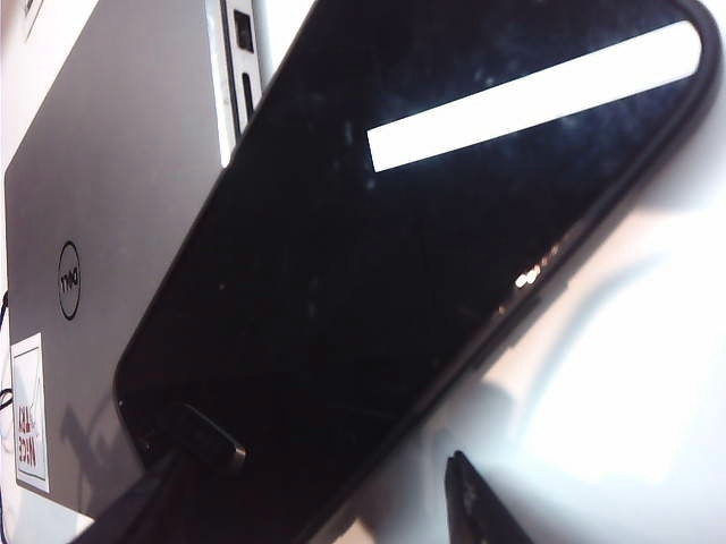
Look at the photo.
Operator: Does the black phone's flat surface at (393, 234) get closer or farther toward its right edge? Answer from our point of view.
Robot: Closer.
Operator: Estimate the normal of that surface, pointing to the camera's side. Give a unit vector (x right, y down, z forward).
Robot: (-0.62, -0.03, -0.78)
